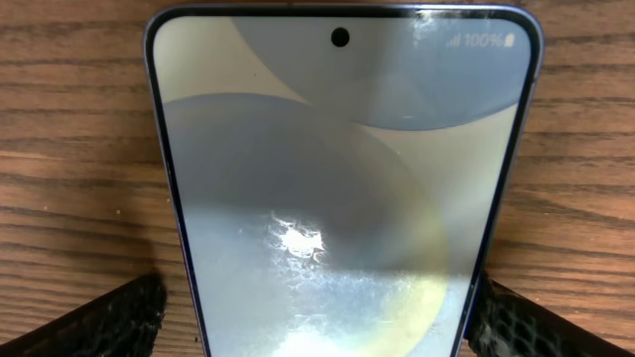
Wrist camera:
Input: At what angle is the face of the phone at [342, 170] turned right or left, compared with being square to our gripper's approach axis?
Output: 1° left
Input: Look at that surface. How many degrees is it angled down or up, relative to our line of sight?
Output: 24° down
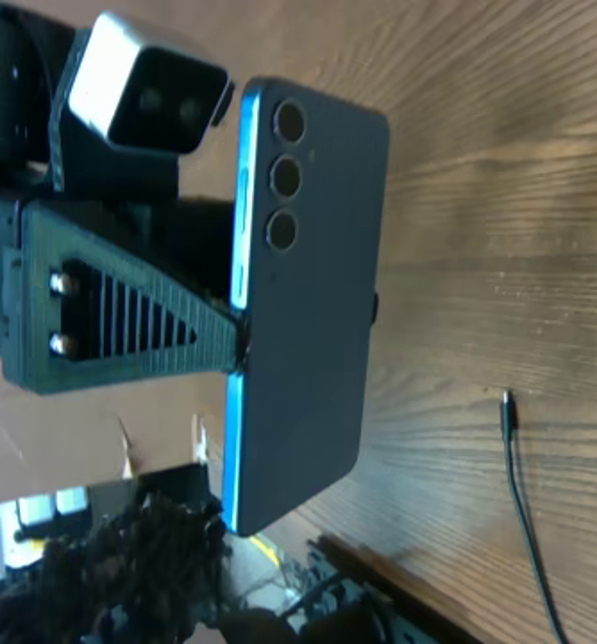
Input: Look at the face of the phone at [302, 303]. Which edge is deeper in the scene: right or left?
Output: right
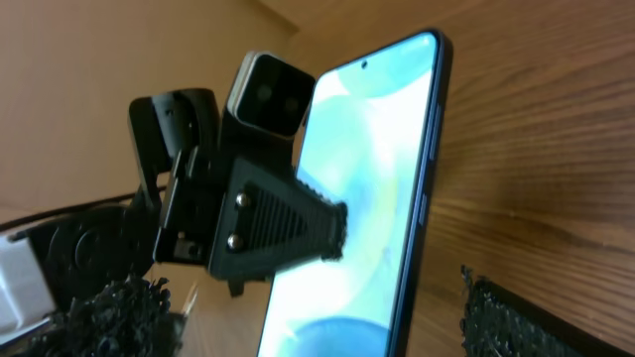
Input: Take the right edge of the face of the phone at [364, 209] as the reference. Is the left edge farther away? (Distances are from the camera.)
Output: yes
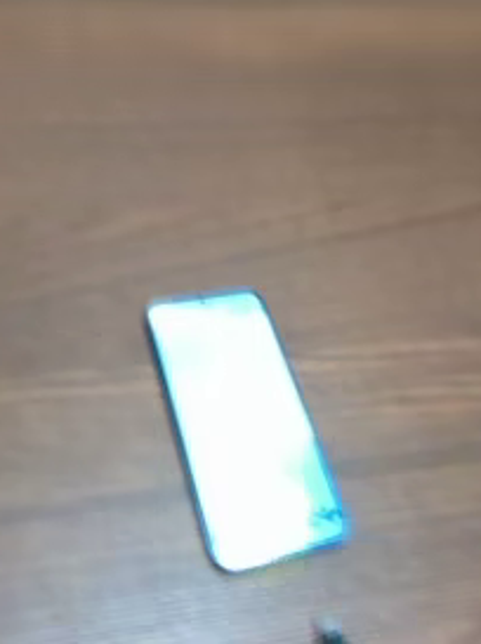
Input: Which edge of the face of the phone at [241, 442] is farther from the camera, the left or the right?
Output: right
